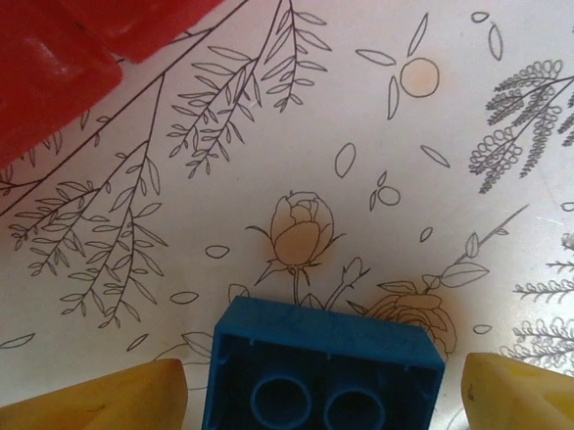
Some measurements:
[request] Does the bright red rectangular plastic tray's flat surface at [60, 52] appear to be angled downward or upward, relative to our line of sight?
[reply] Down
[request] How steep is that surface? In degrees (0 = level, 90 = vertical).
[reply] 57 degrees
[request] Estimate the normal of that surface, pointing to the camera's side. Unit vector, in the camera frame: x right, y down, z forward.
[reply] [0.40, 0.78, -0.49]
